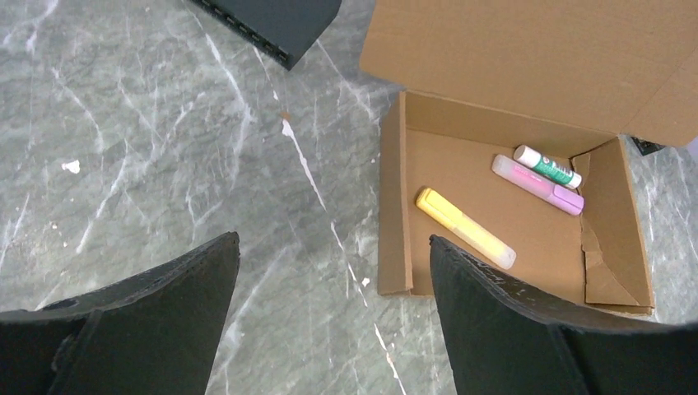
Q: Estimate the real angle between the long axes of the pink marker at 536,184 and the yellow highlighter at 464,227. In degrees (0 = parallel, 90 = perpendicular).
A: 10°.
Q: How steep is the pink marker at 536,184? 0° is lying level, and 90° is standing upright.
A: 4°.
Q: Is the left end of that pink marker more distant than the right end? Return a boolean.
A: False
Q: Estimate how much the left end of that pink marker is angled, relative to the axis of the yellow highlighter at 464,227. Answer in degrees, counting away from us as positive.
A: -5
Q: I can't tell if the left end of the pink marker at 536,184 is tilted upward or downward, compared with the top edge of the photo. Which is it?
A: Upward.
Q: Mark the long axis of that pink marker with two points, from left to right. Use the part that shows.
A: 493,161 and 582,209
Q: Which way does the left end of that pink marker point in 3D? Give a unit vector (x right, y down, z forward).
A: x=-0.89, y=-0.44, z=-0.10
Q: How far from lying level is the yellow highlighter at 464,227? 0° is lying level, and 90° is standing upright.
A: 2°.
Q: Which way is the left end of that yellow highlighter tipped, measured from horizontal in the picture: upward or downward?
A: Upward.
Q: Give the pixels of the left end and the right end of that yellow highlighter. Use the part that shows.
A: 419,193 and 513,264
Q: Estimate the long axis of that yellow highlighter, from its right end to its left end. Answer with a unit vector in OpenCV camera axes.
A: x=-0.80, y=-0.59, z=-0.06
